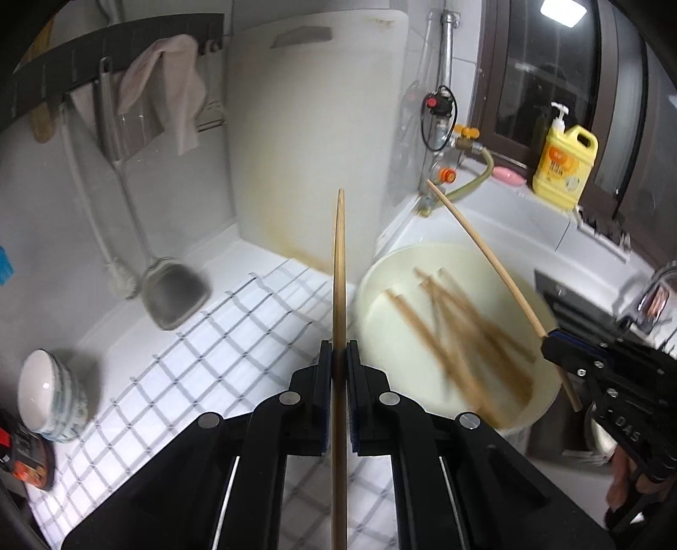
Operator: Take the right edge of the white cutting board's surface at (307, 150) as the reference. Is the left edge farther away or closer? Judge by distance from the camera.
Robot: farther away
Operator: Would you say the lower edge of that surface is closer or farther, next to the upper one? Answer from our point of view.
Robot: farther
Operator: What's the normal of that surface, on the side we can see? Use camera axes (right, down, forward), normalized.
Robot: x=-0.47, y=0.54, z=-0.70
